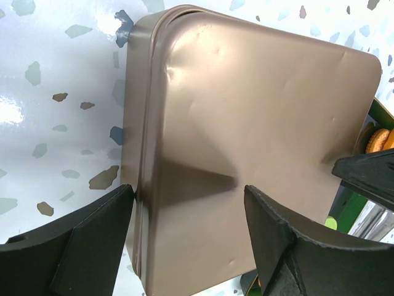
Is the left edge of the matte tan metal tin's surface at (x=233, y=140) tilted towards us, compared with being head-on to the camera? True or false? true
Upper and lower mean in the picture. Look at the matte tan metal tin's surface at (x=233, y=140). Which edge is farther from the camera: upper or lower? lower
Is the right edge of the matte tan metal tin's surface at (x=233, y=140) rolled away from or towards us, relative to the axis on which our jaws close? away
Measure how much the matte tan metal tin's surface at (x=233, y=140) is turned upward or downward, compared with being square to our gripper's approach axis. 25° up
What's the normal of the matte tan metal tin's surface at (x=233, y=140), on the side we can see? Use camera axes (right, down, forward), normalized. [0.46, 0.34, -0.82]
